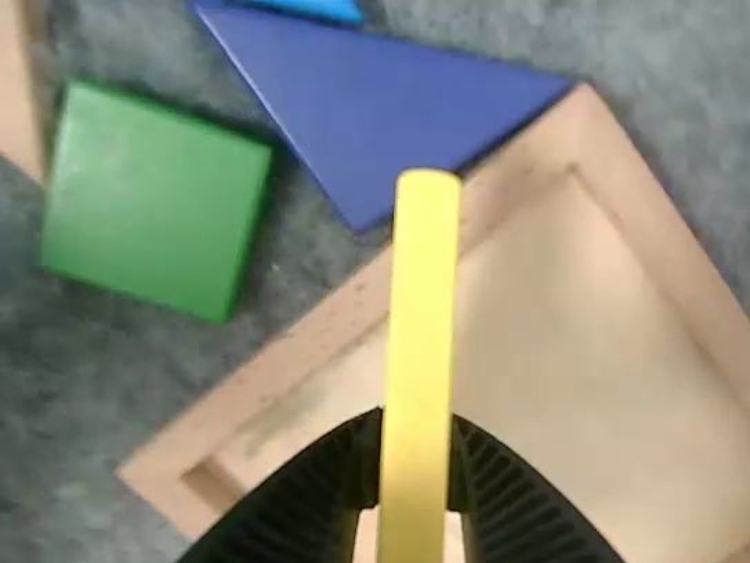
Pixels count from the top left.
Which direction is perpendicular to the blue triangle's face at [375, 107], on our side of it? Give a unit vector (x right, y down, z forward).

x=-0.09, y=0.23, z=-0.97

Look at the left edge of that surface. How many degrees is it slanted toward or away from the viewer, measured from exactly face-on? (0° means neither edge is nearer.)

away by 5 degrees

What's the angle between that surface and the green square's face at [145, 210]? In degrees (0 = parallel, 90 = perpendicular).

2 degrees

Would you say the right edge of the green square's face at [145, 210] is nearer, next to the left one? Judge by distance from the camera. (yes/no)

yes

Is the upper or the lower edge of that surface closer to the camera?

upper

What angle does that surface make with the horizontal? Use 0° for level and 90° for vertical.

1 degree

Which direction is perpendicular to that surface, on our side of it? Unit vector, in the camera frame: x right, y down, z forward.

x=-0.09, y=0.26, z=-0.96

